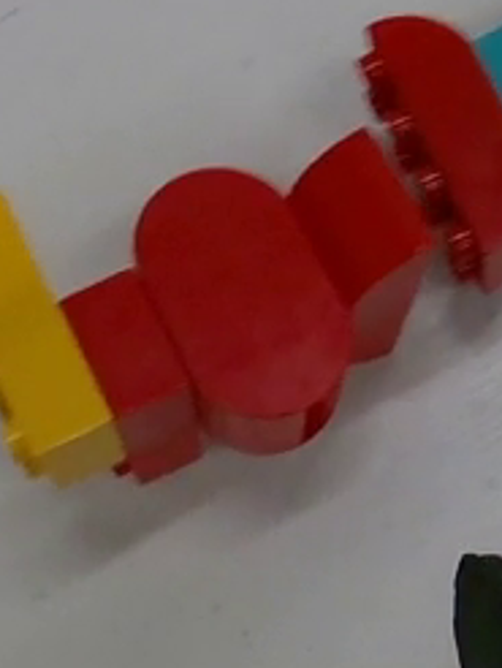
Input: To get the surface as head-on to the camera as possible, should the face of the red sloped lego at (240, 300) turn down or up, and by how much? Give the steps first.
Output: Normal (right, down, forward): (-0.01, -0.35, -0.94)
Result: Turn it 22° down
